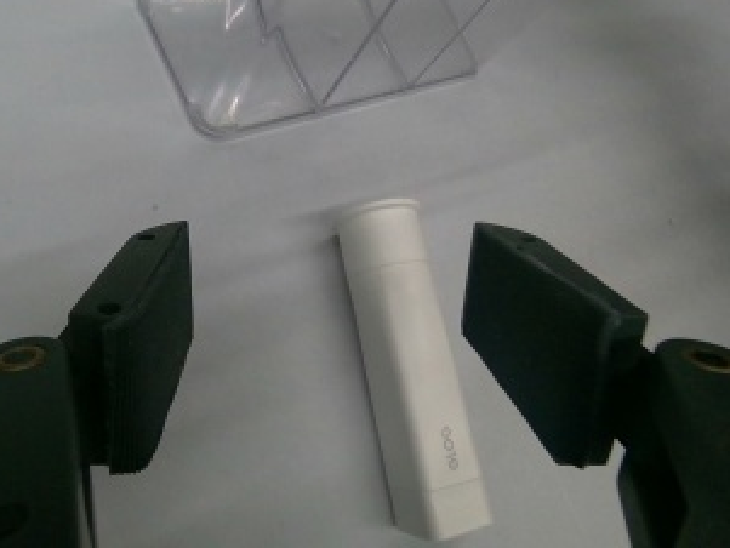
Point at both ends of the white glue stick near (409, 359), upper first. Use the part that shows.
(373, 202) and (451, 538)
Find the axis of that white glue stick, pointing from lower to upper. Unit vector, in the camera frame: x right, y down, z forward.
x=-0.21, y=-0.96, z=0.19
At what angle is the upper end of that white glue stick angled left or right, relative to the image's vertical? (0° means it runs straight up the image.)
Left by 13 deg
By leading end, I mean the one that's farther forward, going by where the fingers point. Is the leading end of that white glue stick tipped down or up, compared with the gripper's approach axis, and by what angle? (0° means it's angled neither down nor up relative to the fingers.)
Up by 58 deg
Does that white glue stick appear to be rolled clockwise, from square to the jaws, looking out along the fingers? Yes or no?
No
